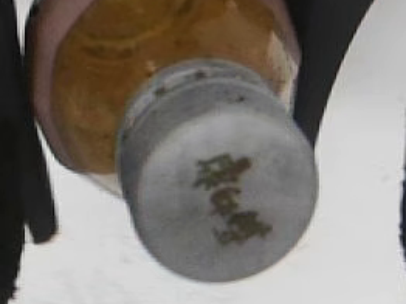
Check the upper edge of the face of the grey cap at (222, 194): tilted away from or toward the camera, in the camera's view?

toward

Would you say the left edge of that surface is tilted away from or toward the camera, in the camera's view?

toward

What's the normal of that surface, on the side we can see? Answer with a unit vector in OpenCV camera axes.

(0.15, 0.42, -0.89)

